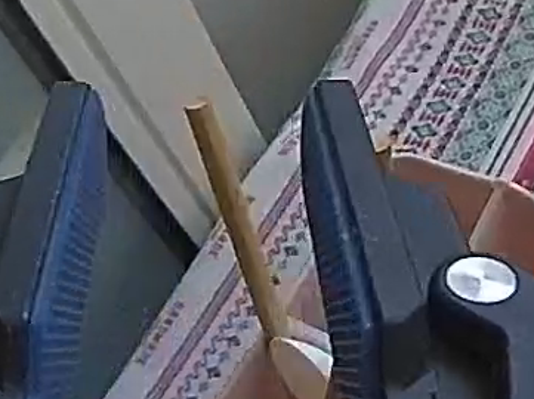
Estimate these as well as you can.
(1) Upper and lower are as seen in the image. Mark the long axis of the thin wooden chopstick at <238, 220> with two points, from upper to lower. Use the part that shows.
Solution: <197, 102> and <280, 337>
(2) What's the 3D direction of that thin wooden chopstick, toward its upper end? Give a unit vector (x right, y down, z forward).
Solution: [-0.27, -0.82, -0.51]
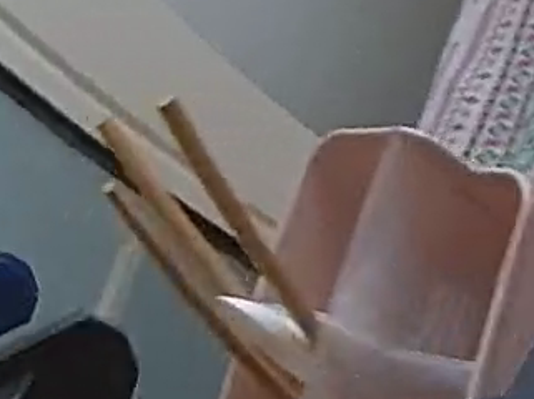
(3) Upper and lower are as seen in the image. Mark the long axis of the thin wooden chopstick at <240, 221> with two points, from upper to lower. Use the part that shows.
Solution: <166, 100> and <320, 336>
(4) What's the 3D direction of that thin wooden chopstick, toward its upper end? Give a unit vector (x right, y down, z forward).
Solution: [-0.52, -0.78, -0.35]
